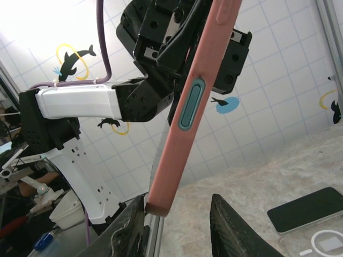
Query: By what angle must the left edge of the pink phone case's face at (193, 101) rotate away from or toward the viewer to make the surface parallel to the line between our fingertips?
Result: 0°.
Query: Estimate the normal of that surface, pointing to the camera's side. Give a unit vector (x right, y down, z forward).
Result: x=-0.03, y=0.14, z=-0.99
